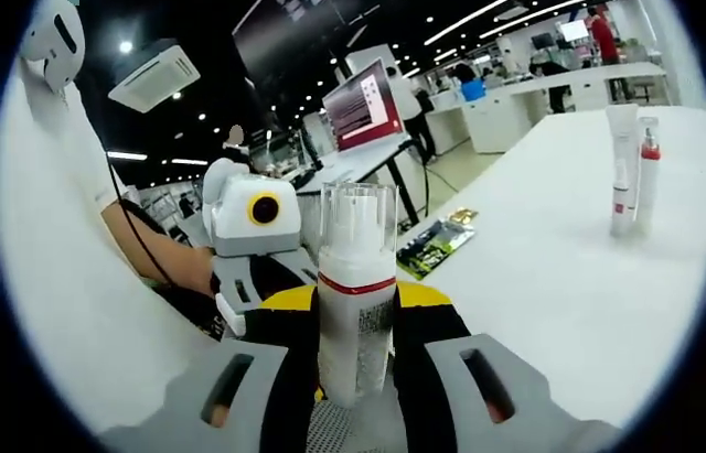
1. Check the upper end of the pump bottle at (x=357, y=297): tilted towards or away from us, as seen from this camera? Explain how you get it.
Ends: upper (x=363, y=183); lower (x=349, y=407)
Axis, lower to upper (right, down, forward): (0.04, -0.98, -0.20)
Result: towards us
